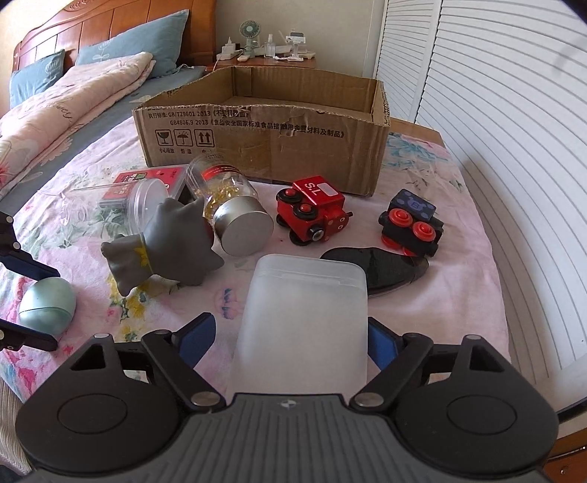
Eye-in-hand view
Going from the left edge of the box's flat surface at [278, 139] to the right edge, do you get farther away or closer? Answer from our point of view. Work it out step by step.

Normal (right, down, forward): (-0.23, 0.69, -0.69)
Result: closer

